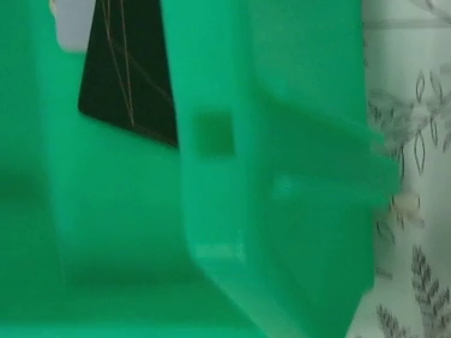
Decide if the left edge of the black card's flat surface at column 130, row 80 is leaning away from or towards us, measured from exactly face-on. Away from us
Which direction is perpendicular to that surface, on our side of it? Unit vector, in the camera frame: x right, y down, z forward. [-0.56, -0.05, -0.83]
